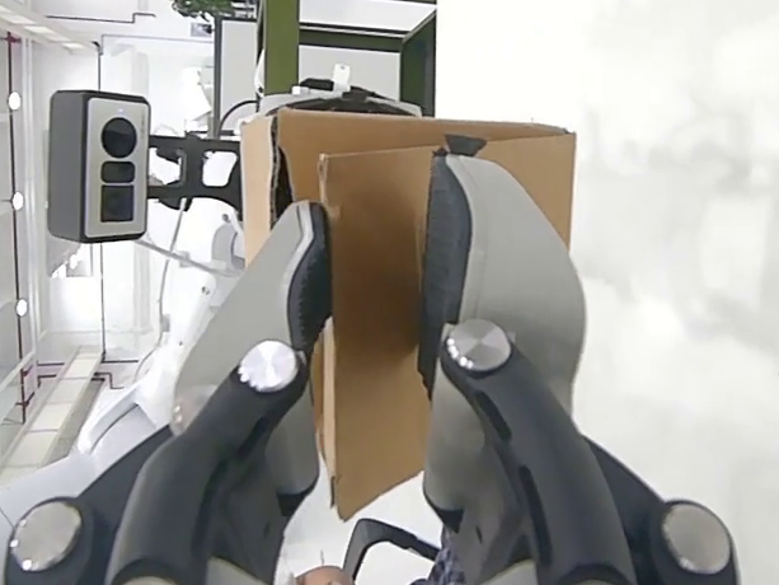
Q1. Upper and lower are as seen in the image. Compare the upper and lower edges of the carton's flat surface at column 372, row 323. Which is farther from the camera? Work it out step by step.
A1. Normal (right, down, forward): [0.50, 0.27, -0.82]
Result: The lower edge.

